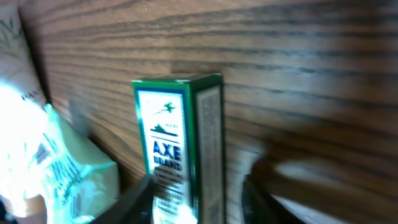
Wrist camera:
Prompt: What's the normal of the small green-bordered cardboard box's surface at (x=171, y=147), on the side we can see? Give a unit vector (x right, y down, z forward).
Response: [-0.44, 0.25, -0.86]

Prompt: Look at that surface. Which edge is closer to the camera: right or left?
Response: right

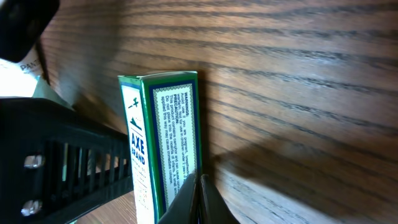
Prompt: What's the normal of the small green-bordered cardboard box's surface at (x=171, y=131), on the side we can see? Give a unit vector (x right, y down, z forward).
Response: [0.56, 0.18, -0.81]

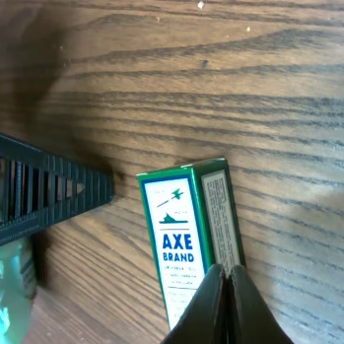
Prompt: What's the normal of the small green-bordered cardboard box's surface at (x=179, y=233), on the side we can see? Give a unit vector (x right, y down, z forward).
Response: [-0.60, 0.16, -0.78]

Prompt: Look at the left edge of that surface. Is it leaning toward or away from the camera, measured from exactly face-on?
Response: away

